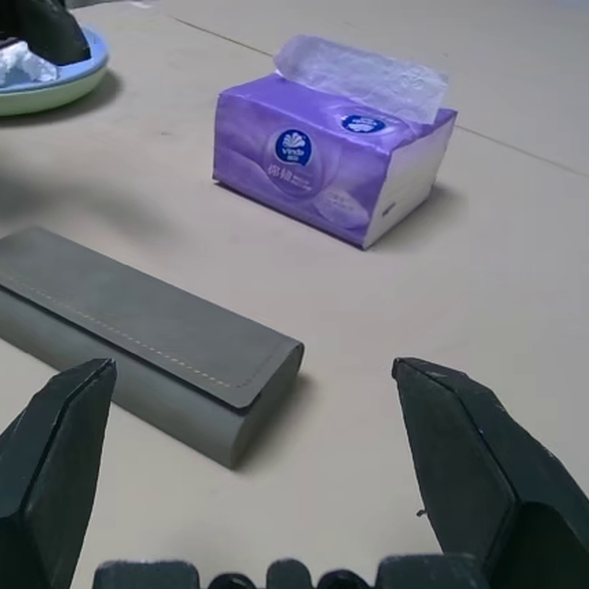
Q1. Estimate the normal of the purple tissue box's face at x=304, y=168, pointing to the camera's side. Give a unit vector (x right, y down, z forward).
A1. [-0.54, 0.38, -0.75]

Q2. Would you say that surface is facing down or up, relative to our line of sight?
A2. down

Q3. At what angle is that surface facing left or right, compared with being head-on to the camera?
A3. 33 degrees left

